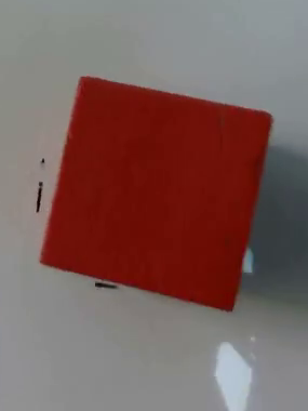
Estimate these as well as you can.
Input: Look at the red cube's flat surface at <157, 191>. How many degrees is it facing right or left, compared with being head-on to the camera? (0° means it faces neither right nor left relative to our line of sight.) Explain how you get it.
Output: Normal (right, down, forward): [0.04, -0.02, -1.00]
Result: 3 degrees right
